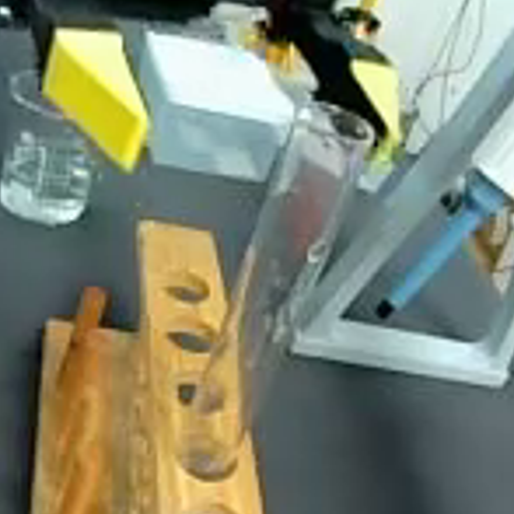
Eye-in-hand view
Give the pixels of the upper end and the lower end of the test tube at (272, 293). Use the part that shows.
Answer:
(341, 110) and (194, 474)
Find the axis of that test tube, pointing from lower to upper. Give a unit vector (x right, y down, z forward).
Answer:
x=0.31, y=-0.81, z=-0.50
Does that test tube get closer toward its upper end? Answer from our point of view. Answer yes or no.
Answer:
Yes.
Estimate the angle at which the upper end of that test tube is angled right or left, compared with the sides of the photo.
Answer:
Right by 22°.
